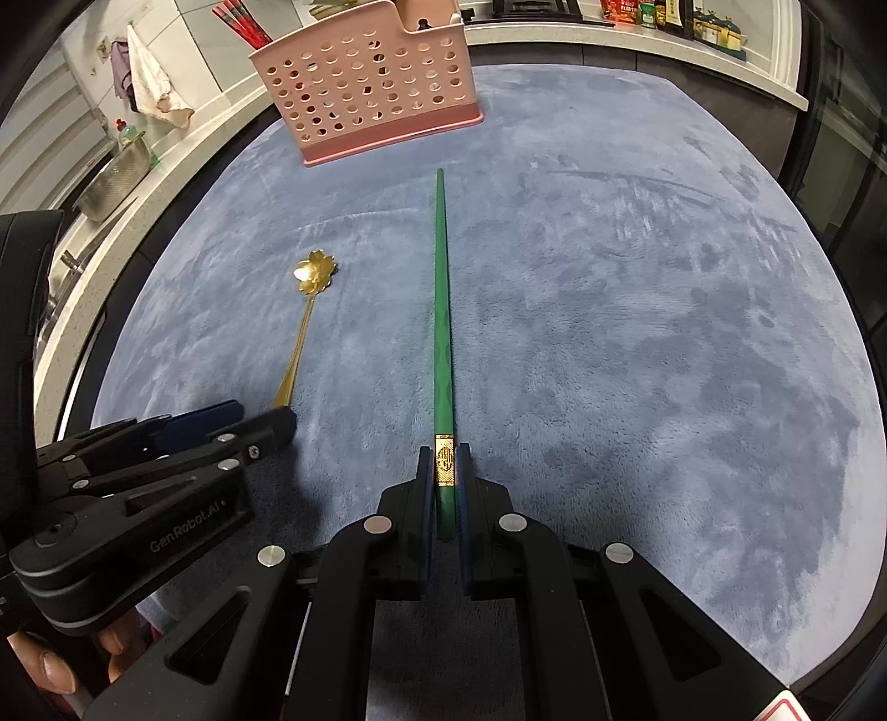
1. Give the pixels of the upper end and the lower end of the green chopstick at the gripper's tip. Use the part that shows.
<439, 168> and <447, 541>
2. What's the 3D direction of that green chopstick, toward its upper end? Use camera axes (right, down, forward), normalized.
(-0.02, -0.86, 0.51)
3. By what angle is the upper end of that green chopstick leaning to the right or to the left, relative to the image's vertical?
Left by 1 degree
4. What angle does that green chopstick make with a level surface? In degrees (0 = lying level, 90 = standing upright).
2 degrees
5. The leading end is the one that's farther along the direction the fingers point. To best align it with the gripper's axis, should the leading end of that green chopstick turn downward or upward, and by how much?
Turn it down by 47 degrees
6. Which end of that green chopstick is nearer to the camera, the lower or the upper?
Lower
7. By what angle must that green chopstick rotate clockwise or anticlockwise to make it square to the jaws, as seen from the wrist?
Turn it clockwise by 2 degrees
